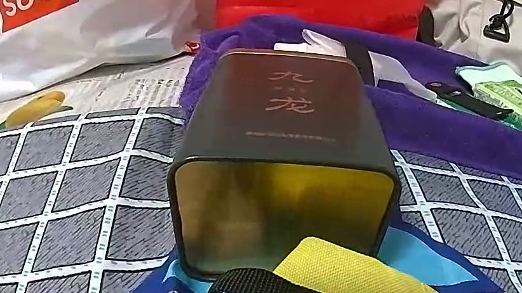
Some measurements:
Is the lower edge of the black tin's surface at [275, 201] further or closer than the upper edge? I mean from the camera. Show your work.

Normal (right, down, forward): (-0.05, 0.53, -0.85)
Result: Further

